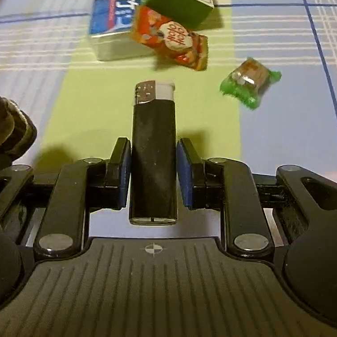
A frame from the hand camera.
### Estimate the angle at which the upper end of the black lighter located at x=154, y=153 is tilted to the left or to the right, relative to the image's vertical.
1 degree left

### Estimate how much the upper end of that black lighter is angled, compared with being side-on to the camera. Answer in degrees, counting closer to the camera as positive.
-25

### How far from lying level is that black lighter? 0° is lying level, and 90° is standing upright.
3 degrees

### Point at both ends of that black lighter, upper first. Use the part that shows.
x=152, y=81 and x=156, y=225

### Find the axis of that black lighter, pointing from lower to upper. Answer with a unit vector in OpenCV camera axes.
x=-0.04, y=-0.93, z=0.36

